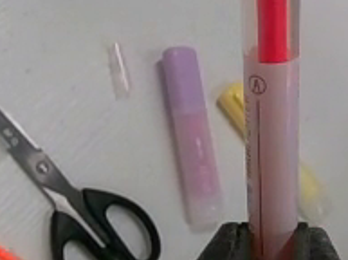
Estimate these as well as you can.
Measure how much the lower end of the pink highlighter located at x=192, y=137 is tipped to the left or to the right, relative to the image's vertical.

To the right by 9°

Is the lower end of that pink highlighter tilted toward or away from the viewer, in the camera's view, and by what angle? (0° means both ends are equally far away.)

Toward the viewer by 5°

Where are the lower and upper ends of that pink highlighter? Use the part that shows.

x=207, y=227 and x=177, y=46

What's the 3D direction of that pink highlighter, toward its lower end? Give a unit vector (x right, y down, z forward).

(0.16, 0.98, -0.10)

